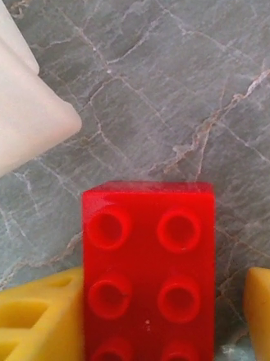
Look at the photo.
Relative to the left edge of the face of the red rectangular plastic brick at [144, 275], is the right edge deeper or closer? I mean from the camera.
closer

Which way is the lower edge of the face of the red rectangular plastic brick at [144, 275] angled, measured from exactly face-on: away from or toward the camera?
away from the camera

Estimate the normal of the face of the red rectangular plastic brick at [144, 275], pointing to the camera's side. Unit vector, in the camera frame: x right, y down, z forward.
[-0.17, 0.13, -0.98]

